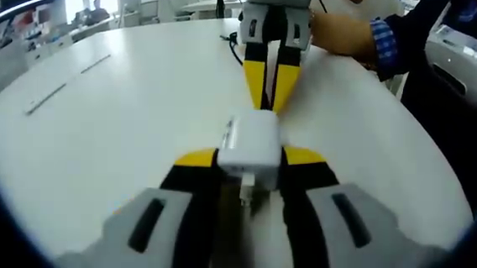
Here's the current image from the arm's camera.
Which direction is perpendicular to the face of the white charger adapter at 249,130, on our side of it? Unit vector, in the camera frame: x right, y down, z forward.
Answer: (-0.01, -0.74, -0.67)
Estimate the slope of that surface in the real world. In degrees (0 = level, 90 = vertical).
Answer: 4 degrees.
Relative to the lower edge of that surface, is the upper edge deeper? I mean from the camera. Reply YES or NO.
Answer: YES
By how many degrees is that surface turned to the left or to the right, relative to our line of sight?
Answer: Right by 2 degrees.
